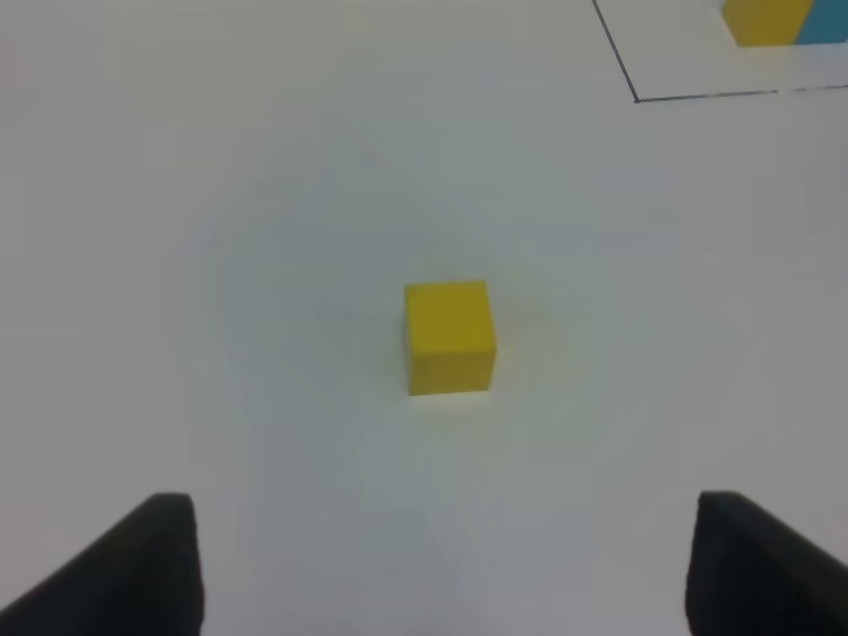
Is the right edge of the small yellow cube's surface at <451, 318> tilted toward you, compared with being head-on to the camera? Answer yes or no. No
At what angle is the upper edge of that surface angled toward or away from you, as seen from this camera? Away from me by 34 degrees
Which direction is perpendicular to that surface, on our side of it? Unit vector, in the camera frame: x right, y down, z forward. x=0.09, y=-0.55, z=-0.83
